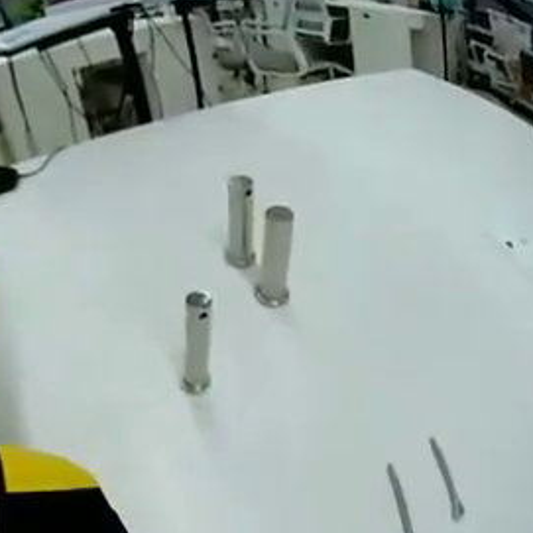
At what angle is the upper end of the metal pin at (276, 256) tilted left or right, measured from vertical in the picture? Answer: 6 degrees right
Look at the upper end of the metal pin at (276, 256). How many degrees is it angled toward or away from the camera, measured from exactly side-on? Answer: 37 degrees toward the camera
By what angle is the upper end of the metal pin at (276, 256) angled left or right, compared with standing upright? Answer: 1 degree right
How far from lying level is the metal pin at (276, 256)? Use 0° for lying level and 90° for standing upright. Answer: 89 degrees
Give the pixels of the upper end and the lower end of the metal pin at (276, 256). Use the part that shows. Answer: (280, 205) and (269, 306)
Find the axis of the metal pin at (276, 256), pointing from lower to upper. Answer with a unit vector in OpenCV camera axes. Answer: (0.09, -0.79, -0.61)
